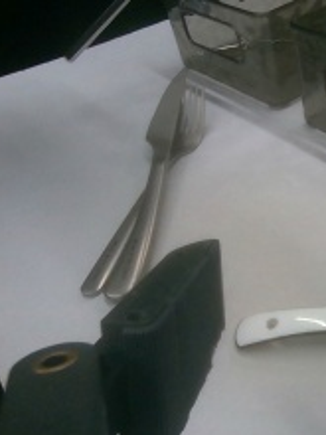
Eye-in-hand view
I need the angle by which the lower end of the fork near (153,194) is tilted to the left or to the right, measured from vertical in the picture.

left by 27°

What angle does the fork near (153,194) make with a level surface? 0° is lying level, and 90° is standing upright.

1°

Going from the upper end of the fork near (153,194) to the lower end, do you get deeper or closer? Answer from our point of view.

closer

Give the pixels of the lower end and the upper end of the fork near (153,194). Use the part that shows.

(100,300) and (206,92)

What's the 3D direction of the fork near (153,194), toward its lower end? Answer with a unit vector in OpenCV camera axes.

[-0.32, 0.72, -0.62]

